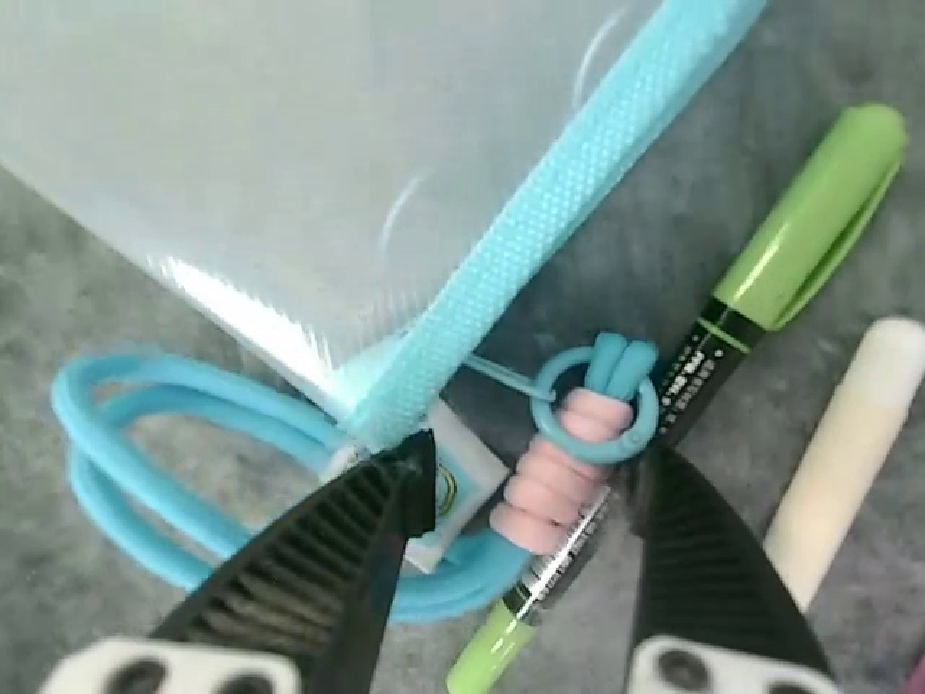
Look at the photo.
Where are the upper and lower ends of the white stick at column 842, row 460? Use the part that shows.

column 910, row 319 and column 775, row 596

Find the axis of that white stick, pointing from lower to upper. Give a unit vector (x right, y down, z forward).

[0.32, -0.92, -0.21]

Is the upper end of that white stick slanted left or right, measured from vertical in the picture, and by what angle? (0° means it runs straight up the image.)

26° right

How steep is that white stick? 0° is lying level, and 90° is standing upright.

1°

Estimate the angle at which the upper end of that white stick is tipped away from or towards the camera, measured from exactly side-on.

9° towards

